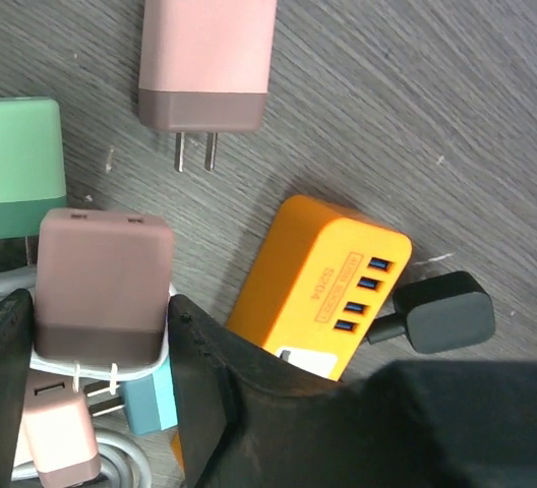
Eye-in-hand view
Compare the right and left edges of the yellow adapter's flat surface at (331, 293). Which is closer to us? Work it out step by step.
Normal (right, down, forward): [0.49, 0.39, -0.78]
Result: Left.
